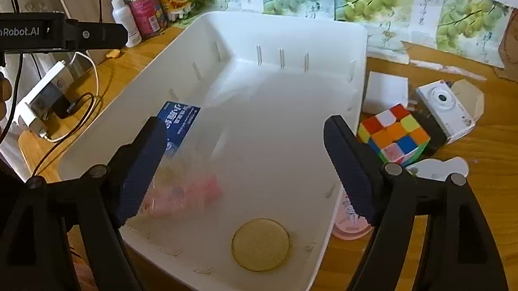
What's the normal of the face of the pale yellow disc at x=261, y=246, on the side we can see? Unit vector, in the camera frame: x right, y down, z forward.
(-0.16, -0.54, -0.83)
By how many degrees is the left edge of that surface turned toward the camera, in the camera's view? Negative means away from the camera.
-9
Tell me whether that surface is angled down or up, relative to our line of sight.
up
